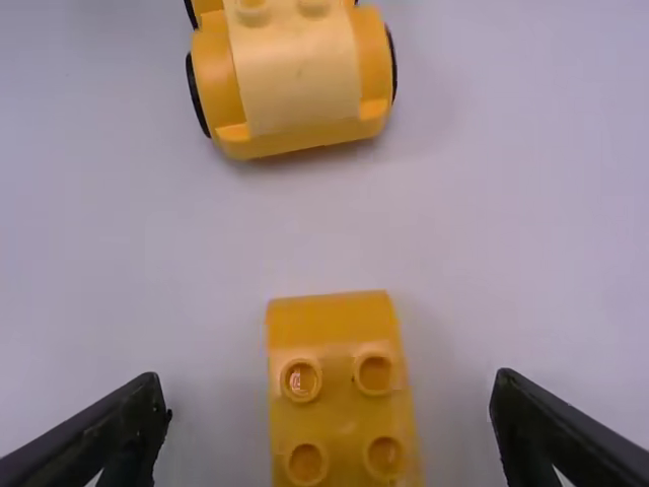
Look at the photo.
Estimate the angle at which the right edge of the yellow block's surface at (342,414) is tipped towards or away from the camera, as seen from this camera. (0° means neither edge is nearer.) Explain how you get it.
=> Normal (right, down, forward): (0.00, -0.34, -0.94)
Result: 2 degrees away
